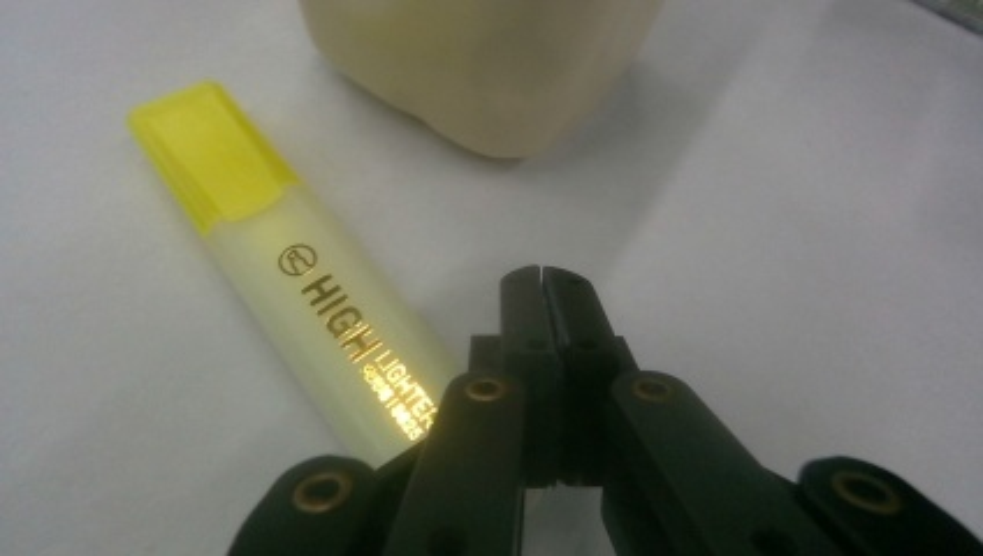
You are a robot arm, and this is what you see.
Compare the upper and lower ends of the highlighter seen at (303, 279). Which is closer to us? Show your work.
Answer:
Ends: upper (166, 93); lower (421, 438)
Axis, lower to upper (right, down, forward): (-0.63, -0.75, 0.21)
Result: the lower end
